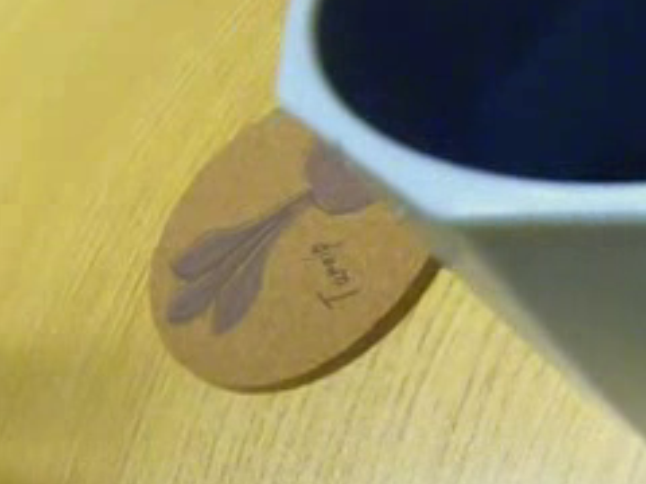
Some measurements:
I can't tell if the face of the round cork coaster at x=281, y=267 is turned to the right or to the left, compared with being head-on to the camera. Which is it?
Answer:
left
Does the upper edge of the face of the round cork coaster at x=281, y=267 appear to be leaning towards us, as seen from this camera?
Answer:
no
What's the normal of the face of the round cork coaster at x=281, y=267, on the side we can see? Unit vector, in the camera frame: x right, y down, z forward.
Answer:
(-0.53, -0.46, -0.71)
